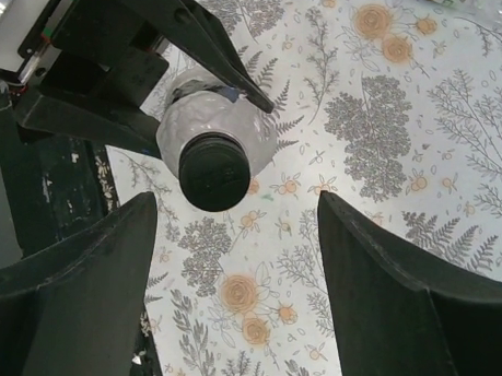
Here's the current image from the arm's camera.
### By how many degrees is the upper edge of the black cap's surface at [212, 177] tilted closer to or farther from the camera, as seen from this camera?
Closer by 10°

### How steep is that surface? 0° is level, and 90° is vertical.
23°

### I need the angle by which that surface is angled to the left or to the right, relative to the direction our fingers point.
Right by 11°

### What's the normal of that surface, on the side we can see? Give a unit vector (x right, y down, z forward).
x=0.15, y=0.20, z=-0.97

